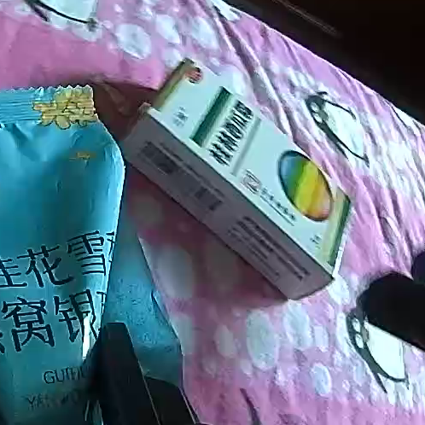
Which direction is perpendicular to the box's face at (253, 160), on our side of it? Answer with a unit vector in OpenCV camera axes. (0.56, -0.42, -0.72)
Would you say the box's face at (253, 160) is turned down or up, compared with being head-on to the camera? Up
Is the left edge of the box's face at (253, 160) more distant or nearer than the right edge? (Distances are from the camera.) Nearer
